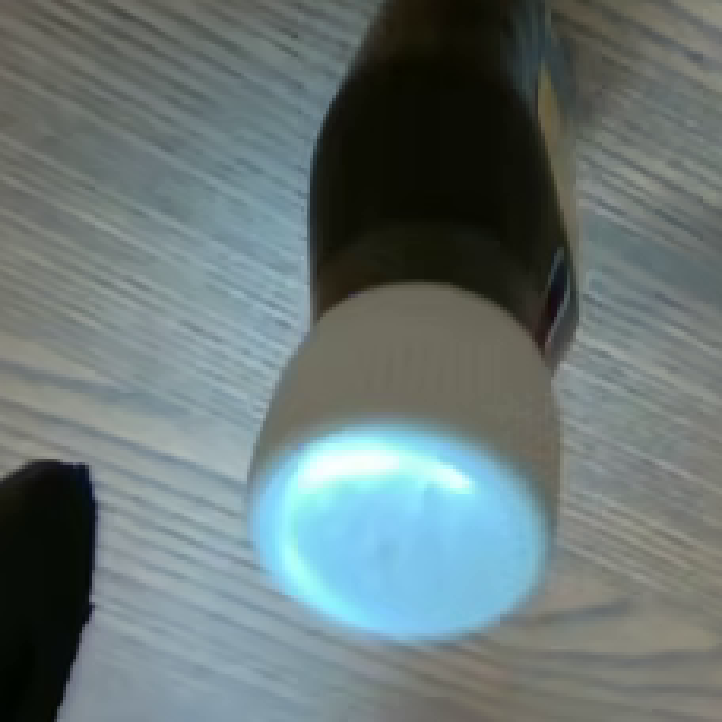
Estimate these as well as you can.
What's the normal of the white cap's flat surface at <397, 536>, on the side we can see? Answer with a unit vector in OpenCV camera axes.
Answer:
x=-0.18, y=0.58, z=-0.80
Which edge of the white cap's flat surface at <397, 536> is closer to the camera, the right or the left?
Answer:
the right edge
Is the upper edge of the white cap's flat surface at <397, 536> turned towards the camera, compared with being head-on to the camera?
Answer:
yes
